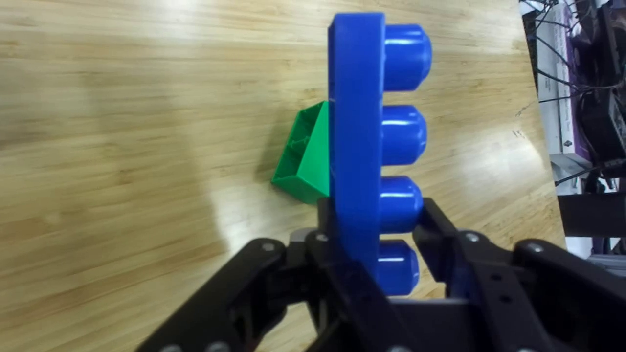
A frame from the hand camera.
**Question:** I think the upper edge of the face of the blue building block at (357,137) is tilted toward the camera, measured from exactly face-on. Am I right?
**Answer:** Yes.

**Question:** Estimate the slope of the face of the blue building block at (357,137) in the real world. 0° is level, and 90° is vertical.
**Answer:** 45 deg.

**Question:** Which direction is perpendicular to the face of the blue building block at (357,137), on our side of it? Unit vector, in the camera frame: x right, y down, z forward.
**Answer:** (0.01, 0.30, -0.96)

